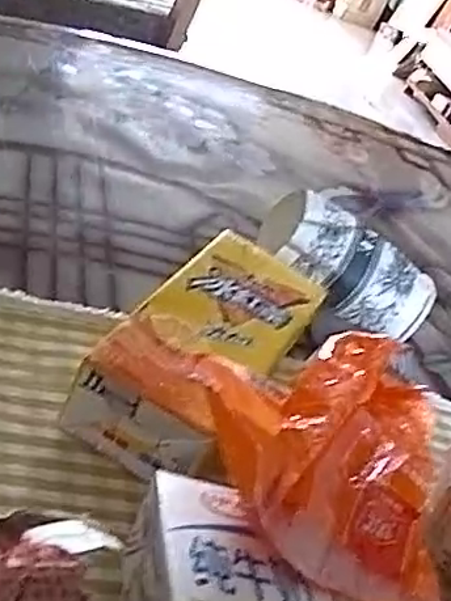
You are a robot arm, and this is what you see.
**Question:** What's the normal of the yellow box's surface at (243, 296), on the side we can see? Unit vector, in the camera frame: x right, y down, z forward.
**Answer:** (0.36, -0.74, -0.56)

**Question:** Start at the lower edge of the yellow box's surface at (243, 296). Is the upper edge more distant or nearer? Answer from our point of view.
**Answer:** More distant.

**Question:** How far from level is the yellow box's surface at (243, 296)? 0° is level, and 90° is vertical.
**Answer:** 2 degrees.

